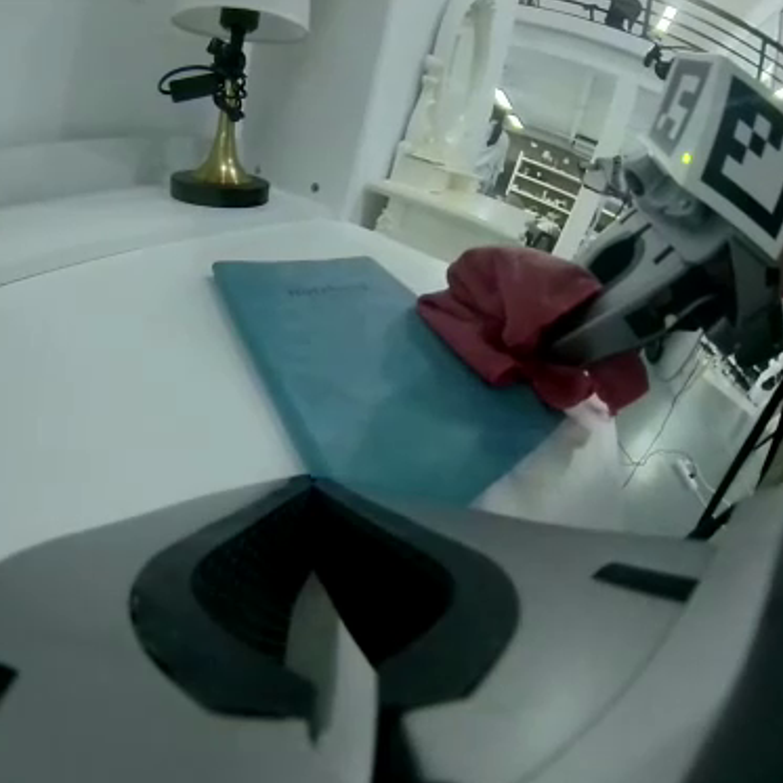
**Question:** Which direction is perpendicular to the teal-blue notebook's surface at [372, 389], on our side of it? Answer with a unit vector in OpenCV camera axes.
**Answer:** [0.33, -0.68, -0.66]

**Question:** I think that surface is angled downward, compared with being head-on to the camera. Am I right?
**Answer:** No.

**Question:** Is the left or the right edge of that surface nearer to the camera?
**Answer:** Left.

